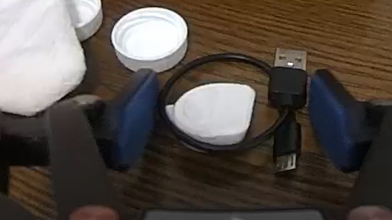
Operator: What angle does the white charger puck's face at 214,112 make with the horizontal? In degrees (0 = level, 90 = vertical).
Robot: 7 degrees
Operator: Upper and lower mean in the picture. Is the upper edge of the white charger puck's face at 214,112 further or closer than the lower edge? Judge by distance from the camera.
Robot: further
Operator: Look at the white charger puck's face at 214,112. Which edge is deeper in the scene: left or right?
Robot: the left edge
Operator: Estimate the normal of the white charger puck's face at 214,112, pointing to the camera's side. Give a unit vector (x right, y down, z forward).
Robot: [-0.16, -0.64, -0.75]
